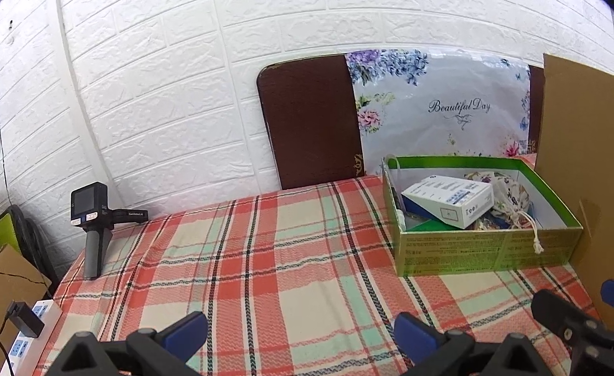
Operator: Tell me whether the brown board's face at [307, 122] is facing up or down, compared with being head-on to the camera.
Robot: down
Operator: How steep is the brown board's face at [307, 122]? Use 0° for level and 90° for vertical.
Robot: 87°
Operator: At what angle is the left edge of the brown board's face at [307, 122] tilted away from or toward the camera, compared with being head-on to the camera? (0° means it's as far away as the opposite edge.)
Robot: toward by 3°
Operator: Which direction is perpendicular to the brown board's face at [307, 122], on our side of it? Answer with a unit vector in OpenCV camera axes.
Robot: (0.05, 0.41, -0.91)
